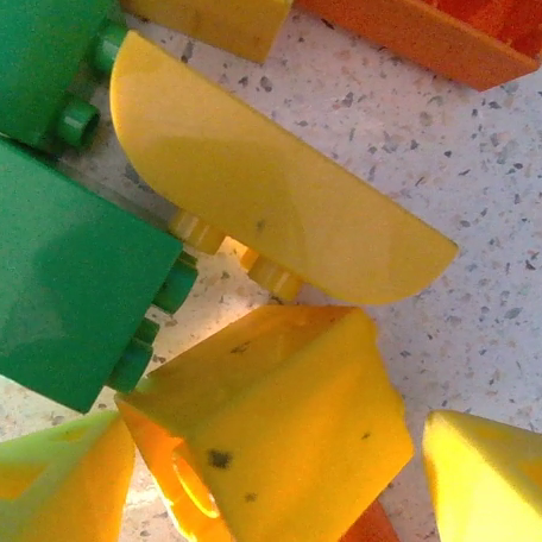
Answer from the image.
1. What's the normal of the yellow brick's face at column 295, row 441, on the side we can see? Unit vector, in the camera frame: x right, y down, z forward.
(0.58, -0.04, -0.82)
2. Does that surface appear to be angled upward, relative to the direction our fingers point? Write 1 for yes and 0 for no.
1
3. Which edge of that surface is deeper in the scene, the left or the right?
Right.
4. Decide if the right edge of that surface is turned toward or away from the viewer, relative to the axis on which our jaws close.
Away.
